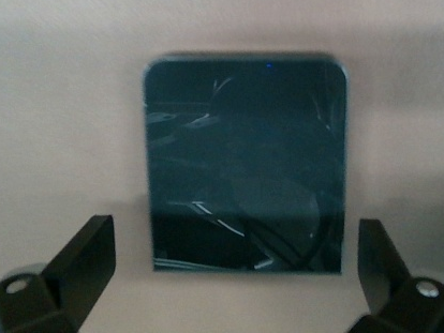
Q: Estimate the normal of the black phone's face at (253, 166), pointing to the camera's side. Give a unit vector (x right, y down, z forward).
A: (-0.13, 0.35, -0.93)
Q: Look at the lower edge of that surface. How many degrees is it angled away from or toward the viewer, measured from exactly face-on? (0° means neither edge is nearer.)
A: 21 degrees away from the viewer.
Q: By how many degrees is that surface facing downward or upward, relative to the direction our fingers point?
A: 2 degrees downward.
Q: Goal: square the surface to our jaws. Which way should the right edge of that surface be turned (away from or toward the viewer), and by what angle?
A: Turn it 2 degrees away from the viewer.
